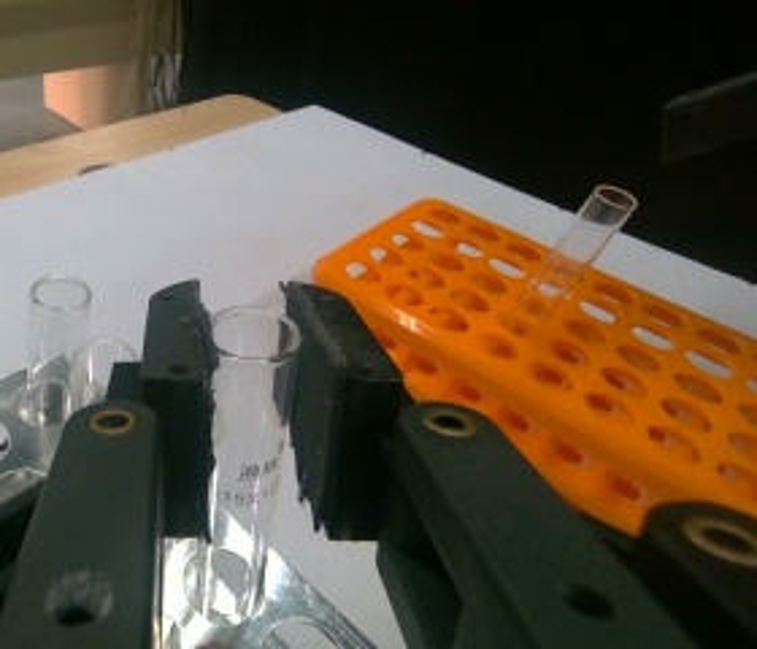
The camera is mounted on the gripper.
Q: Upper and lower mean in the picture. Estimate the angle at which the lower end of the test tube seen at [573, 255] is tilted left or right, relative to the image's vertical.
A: left by 35 deg
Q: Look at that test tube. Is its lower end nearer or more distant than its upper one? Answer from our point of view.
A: more distant
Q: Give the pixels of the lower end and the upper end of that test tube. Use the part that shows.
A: [531, 316] and [620, 189]
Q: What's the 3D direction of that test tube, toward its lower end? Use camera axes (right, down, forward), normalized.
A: x=-0.27, y=0.67, z=0.69
